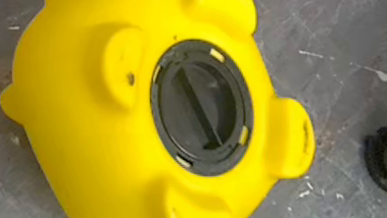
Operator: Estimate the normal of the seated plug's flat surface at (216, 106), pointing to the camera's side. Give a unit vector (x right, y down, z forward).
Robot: (0.53, -0.14, -0.83)
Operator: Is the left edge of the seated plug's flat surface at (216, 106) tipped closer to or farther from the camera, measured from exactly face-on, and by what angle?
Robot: Closer to the camera by 35°.
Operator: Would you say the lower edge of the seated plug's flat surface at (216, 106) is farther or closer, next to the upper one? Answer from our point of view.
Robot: Closer.
